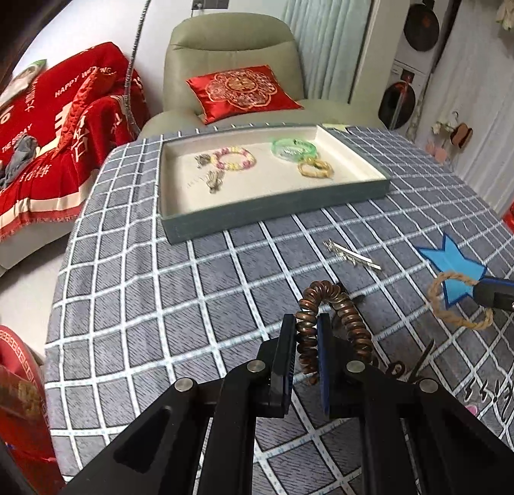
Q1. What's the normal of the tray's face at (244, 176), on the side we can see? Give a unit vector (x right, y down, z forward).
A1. [0.01, -0.65, -0.76]

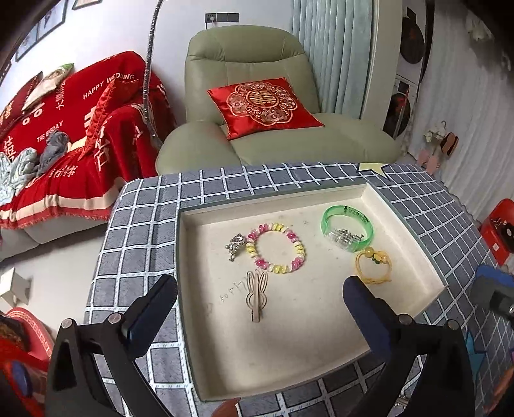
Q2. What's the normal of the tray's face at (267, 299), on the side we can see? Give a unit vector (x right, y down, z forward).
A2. [0.02, -0.72, -0.69]

